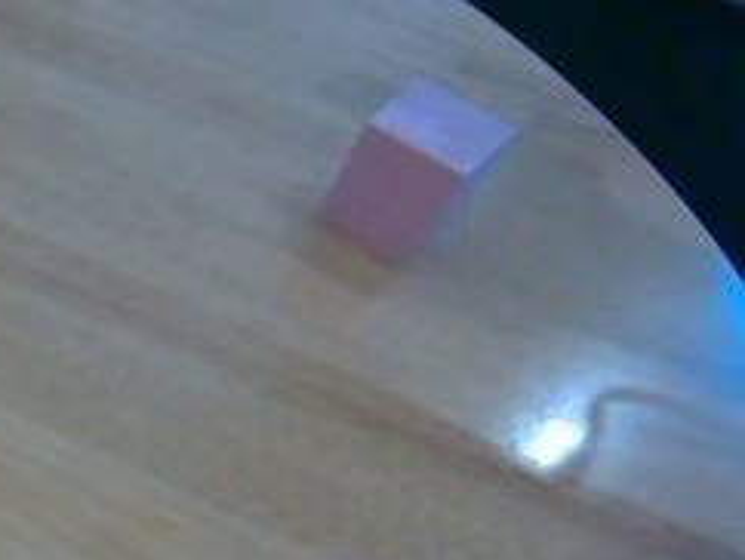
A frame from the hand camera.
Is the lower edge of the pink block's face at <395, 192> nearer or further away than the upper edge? further away
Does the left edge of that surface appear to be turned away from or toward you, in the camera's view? away
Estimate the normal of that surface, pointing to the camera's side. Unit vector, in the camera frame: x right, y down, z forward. x=-0.41, y=0.41, z=-0.82
